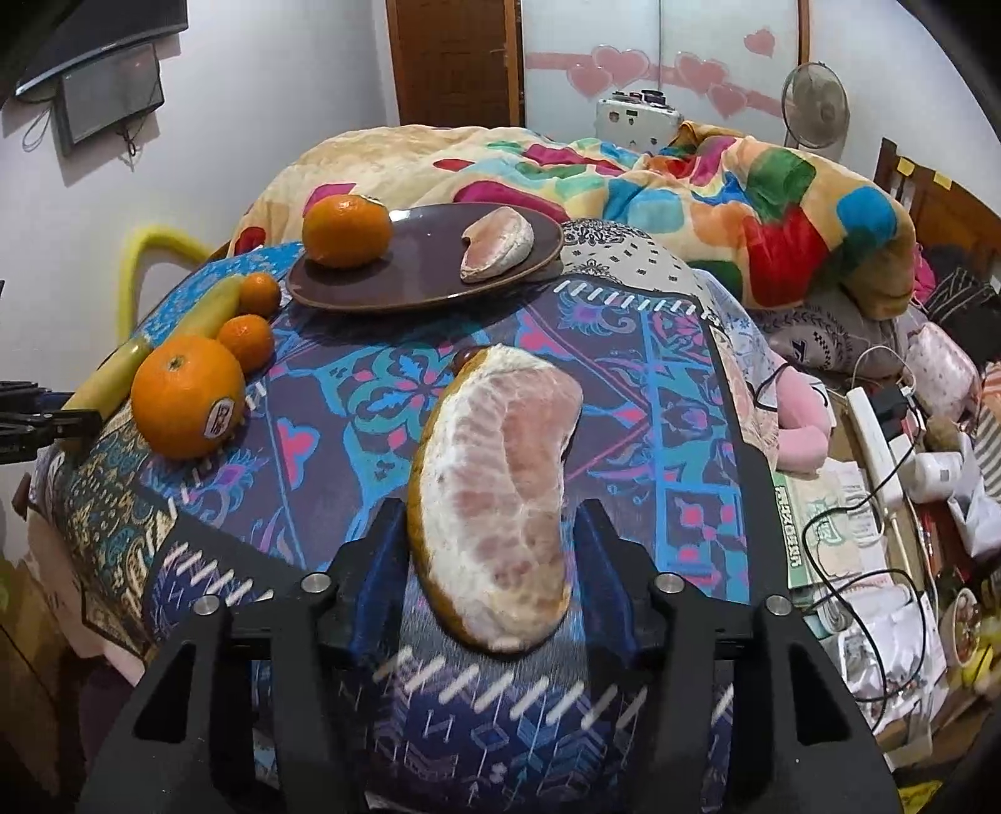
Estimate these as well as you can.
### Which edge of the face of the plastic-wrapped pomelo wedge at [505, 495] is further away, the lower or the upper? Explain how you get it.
Normal (right, down, forward): x=0.38, y=-0.54, z=-0.75
Result: The upper edge

